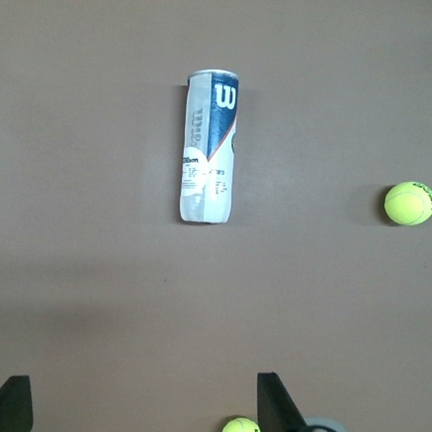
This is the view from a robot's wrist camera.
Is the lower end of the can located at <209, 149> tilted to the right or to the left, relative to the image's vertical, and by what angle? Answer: 5° to the left
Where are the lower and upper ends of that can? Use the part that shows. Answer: <204, 222> and <216, 70>
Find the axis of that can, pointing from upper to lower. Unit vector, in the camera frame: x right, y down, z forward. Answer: [-0.08, 1.00, 0.01]
